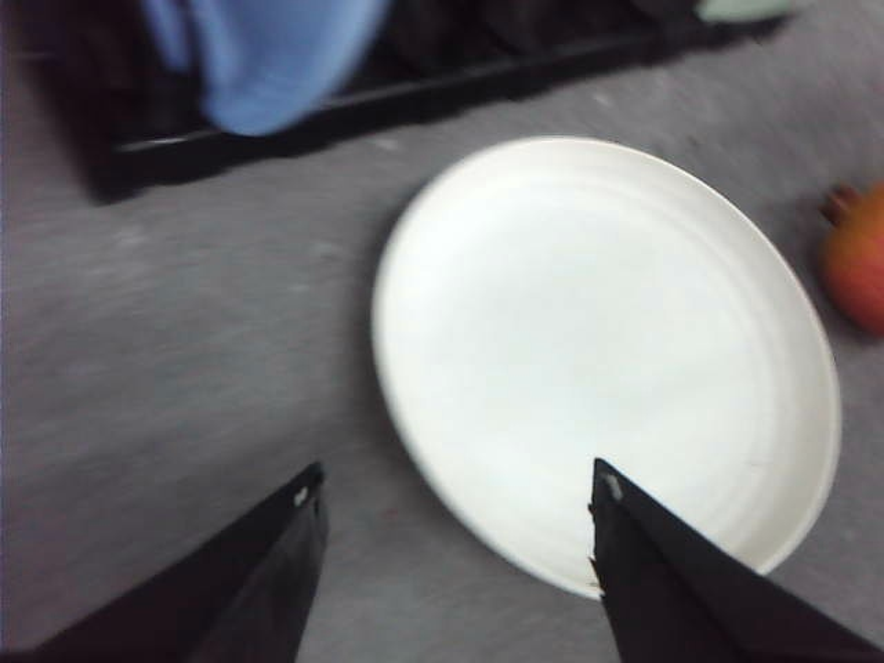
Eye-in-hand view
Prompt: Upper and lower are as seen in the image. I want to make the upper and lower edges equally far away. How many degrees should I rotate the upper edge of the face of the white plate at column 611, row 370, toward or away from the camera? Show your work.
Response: Normal (right, down, forward): [0.21, -0.38, -0.90]
Result: turn it 21 deg toward the camera

